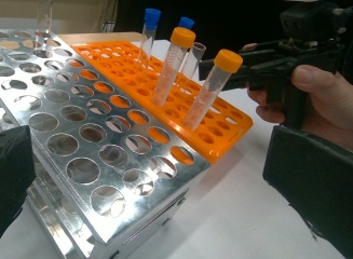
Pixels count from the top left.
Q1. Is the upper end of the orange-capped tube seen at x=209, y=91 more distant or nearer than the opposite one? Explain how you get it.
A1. Ends: upper x=233, y=52; lower x=187, y=127
Axis, lower to upper (right, down, forward): x=0.39, y=-0.68, z=-0.62
Result: Nearer.

